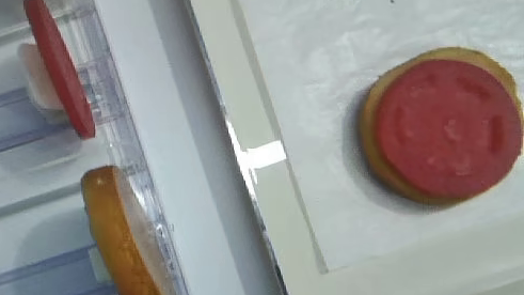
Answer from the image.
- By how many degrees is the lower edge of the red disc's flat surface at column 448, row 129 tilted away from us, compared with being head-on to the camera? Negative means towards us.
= -14
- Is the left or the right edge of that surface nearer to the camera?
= Left.
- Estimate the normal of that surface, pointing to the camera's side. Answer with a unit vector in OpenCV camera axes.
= [0.12, -0.21, -0.97]
